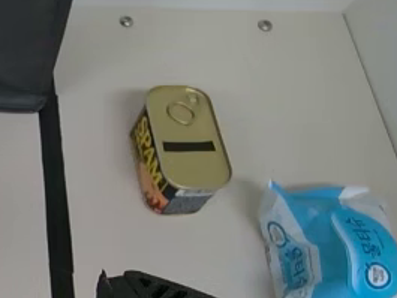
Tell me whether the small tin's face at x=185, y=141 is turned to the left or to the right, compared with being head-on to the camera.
Right.

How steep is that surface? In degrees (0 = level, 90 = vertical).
2°.

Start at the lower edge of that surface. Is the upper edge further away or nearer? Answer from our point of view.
Further away.

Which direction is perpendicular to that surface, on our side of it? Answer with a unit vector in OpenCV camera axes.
x=0.34, y=-0.56, z=-0.76

